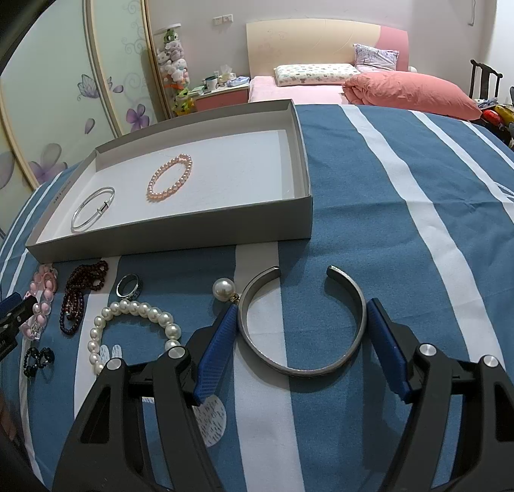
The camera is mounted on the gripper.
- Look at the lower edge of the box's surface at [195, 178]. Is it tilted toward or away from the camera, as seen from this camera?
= toward the camera
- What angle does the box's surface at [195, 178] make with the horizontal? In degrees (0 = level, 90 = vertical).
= 1 degree
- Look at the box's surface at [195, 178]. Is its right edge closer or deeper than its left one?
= closer
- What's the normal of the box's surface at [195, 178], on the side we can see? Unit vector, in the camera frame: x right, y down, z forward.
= x=-0.17, y=-0.60, z=-0.78
